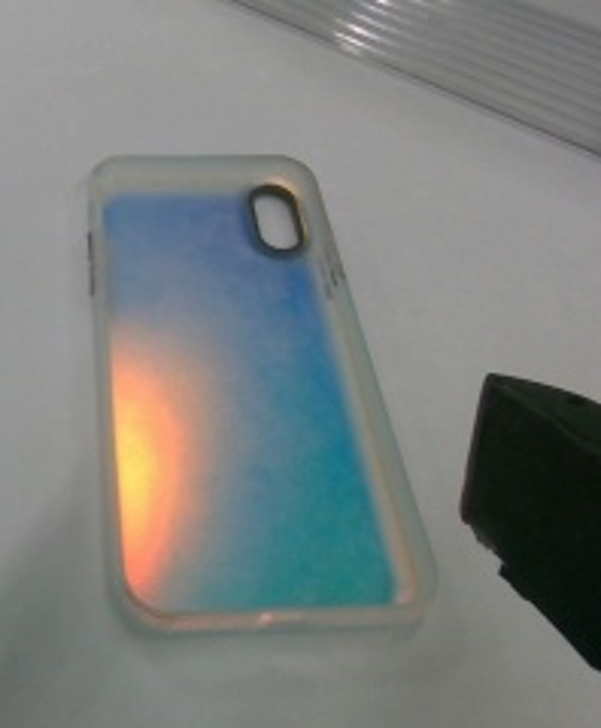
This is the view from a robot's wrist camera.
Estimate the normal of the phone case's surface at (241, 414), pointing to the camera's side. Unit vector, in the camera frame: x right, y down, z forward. [0.31, -0.55, -0.78]
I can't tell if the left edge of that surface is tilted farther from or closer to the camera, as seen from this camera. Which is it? Closer.
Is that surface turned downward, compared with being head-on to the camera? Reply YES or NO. NO
